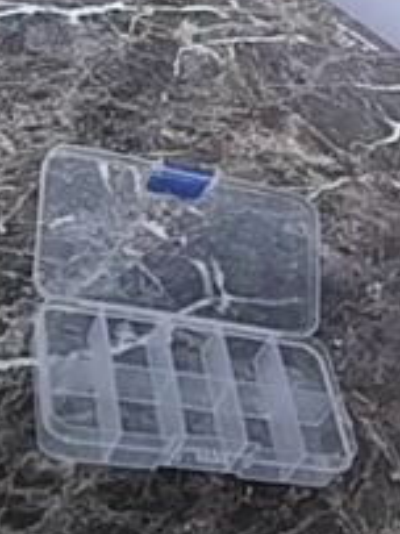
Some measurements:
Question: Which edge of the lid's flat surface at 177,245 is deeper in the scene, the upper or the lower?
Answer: Upper

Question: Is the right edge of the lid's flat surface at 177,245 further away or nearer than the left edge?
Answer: Further away

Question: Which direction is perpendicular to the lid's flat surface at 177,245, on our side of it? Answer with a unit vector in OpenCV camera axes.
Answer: [0.36, -0.71, -0.61]

